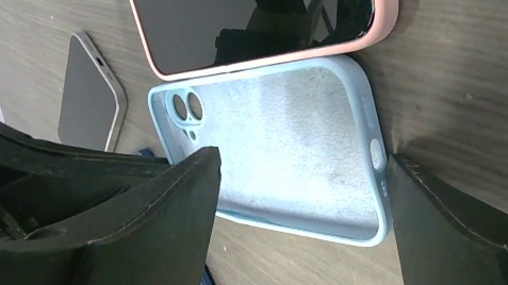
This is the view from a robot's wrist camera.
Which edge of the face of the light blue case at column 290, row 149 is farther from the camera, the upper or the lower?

lower

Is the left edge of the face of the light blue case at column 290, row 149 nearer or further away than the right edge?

further away

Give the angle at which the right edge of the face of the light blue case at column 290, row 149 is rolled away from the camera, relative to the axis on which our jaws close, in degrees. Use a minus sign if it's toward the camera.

-40

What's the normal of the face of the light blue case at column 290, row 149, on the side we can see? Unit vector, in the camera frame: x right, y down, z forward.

(-0.73, 0.36, -0.58)

